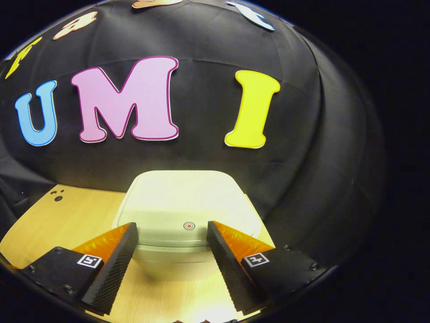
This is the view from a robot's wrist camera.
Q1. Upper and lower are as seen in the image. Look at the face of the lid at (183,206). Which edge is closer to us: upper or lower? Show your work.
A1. Normal (right, down, forward): (0.11, -0.91, -0.39)
Result: lower

